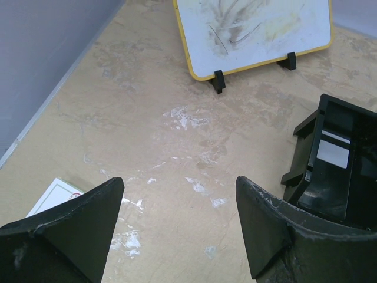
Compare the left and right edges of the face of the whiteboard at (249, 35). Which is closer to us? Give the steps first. Normal (right, down, forward): (0.24, 0.15, -0.96)
Result: left
